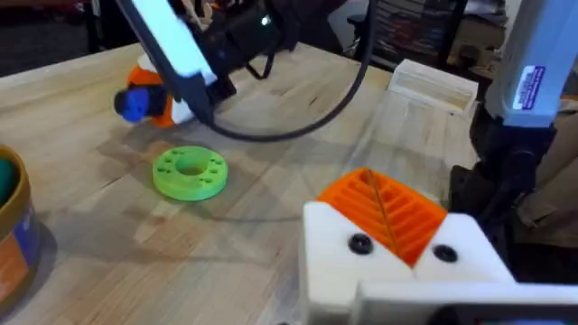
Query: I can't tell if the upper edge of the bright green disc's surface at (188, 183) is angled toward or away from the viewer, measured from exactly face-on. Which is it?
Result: away
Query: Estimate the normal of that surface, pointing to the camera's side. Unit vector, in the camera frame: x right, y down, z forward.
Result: x=0.18, y=-0.78, z=-0.59
